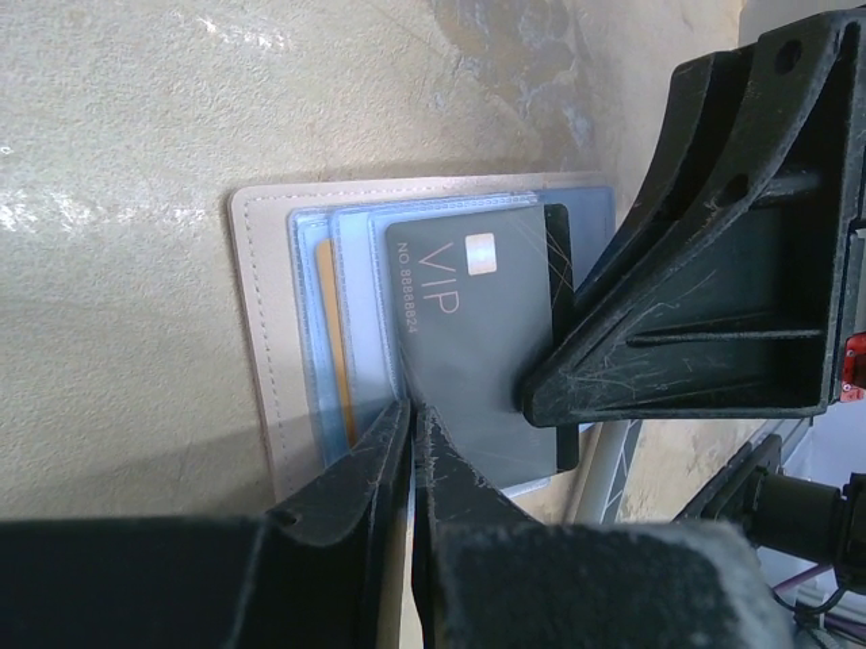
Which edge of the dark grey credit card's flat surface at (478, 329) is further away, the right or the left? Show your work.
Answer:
Normal (right, down, forward): x=0.29, y=0.16, z=-0.94
Result: right
